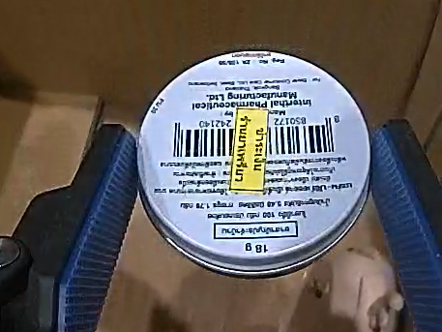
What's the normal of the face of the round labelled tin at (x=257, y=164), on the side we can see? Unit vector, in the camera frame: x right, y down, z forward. (-0.07, -0.28, -0.96)
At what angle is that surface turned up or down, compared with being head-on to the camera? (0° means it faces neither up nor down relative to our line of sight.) 16° up
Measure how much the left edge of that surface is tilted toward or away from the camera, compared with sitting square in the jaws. 2° away from the camera
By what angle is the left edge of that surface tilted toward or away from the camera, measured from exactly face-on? 1° away from the camera
